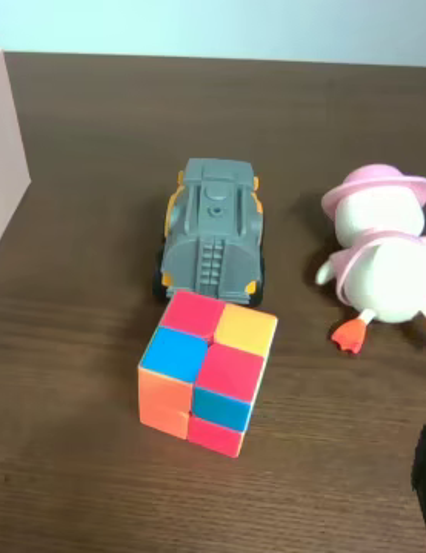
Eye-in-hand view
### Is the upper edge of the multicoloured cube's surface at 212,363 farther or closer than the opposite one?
Farther.

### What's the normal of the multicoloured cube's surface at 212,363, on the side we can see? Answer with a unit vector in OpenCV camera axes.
(0.08, -0.68, -0.73)

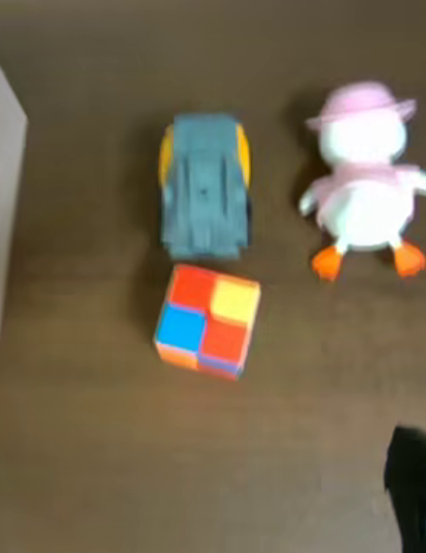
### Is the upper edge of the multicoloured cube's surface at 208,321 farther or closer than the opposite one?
Farther.

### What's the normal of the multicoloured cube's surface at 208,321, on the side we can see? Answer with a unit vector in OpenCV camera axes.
(0.01, -0.30, -0.95)

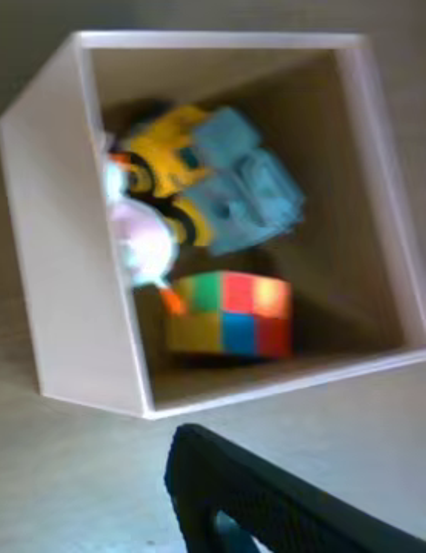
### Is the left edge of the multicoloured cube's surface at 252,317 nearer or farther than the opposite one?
Nearer.

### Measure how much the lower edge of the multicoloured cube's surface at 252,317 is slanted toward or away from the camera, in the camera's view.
Toward the camera by 5°.

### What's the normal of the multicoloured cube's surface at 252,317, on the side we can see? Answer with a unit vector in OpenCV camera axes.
(0.65, -0.13, -0.75)

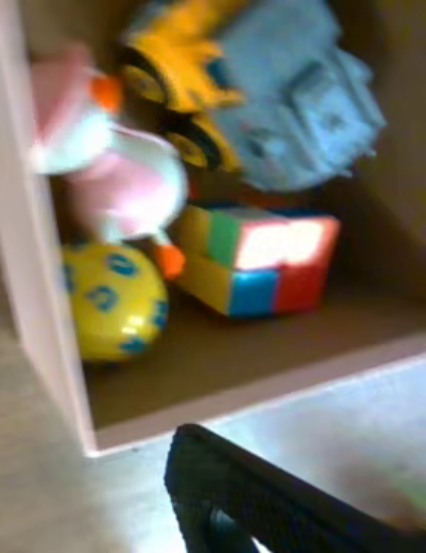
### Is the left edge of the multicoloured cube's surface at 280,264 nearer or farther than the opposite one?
Nearer.

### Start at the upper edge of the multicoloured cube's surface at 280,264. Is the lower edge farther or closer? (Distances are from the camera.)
Farther.

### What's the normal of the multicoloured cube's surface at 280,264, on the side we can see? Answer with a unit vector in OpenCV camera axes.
(0.52, 0.36, -0.78)

